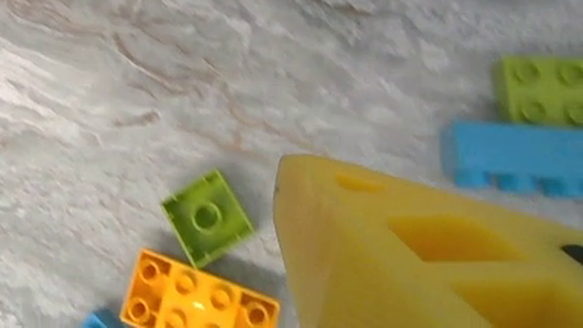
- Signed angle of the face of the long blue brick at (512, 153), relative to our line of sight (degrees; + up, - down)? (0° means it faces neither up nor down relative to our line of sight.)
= 4
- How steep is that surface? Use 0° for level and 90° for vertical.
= 3°
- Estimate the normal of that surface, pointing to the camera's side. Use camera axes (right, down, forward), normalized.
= x=-0.05, y=-0.03, z=-1.00
